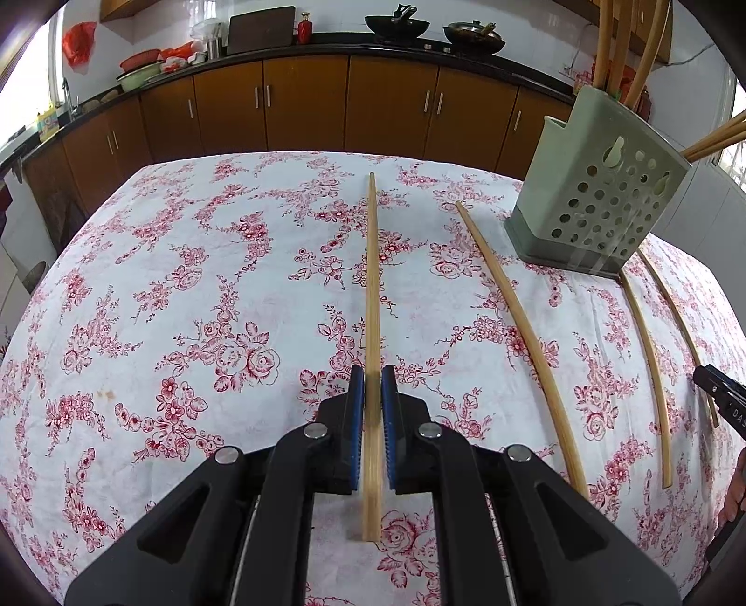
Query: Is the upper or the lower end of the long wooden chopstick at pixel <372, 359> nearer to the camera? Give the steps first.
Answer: Ends: upper <372, 172>; lower <373, 542>
Axis, lower to upper (right, down, forward): [0.00, -0.79, 0.61]
Result: the lower end
